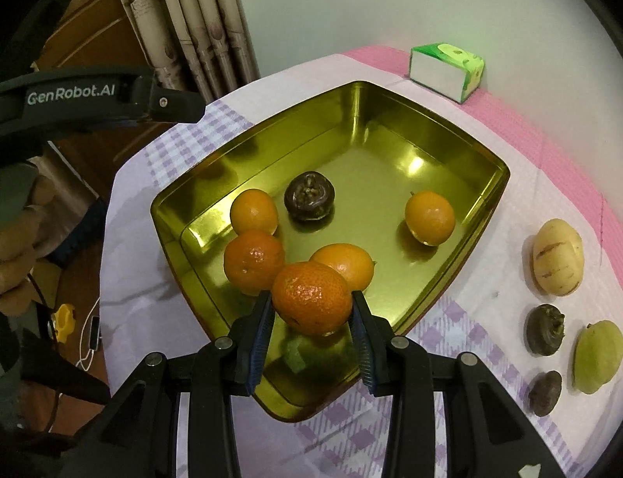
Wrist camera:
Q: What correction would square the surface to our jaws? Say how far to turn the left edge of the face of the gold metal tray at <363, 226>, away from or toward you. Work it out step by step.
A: Normal (right, down, forward): [-0.08, -0.47, -0.88]
Line between the fingertips: [1.00, 0.00, 0.01]
Result: Turn it toward me by 5 deg
